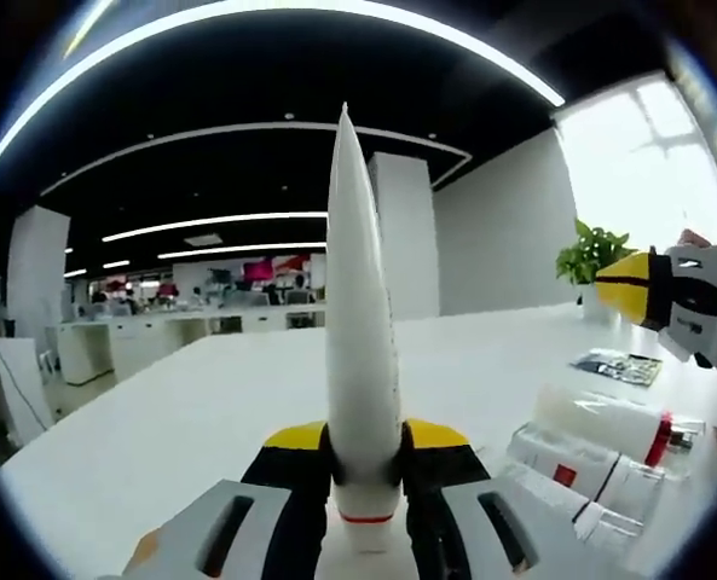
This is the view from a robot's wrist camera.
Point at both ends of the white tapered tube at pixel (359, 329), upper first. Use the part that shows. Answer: (345, 105) and (374, 550)
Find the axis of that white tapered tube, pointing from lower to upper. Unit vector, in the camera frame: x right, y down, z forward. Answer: [-0.06, -1.00, 0.06]
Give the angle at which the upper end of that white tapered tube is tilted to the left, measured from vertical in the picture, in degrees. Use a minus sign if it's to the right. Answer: 4
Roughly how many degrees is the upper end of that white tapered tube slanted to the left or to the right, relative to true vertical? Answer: To the left by 1°
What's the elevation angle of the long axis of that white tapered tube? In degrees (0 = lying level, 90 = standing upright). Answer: 87°
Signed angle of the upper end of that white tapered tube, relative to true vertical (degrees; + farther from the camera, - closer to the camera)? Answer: 3
